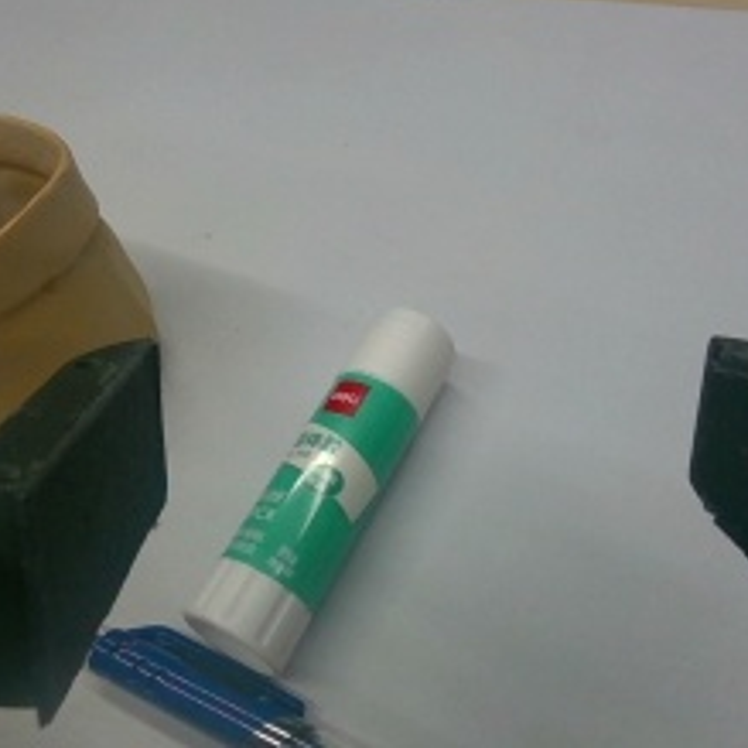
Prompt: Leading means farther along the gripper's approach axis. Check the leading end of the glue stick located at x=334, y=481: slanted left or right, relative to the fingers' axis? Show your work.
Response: Ends: upper x=431, y=320; lower x=229, y=656
Axis, lower to upper (right, down, forward): (0.45, -0.73, 0.52)
Fingers: (-0.02, -0.34, 0.94)
Result: right

